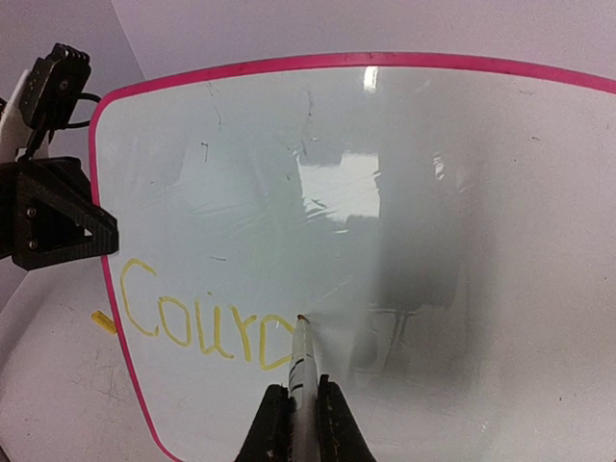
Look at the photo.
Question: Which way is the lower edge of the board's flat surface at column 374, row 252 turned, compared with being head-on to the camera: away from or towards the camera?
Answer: away

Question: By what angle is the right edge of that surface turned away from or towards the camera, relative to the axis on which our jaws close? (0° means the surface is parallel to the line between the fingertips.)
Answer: 16 deg towards

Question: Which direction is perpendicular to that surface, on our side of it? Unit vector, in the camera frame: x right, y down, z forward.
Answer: (-0.26, 0.28, -0.93)

